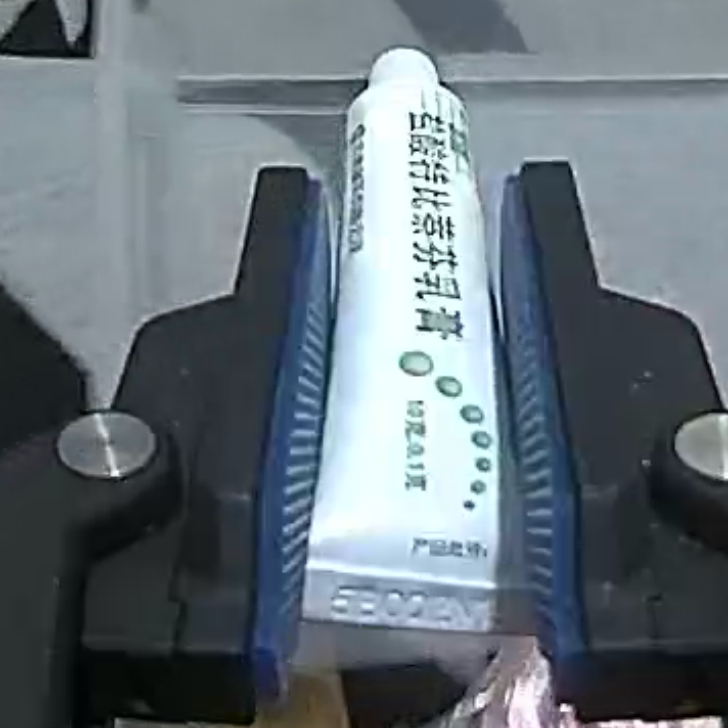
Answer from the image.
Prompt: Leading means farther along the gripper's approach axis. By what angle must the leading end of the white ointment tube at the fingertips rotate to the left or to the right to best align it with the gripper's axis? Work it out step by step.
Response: Ends: upper x=406, y=49; lower x=415, y=636
Axis, lower to upper (right, down, forward): [0.02, -0.71, 0.70]
Fingers: [0.03, -0.60, 0.80]
Result: 0°

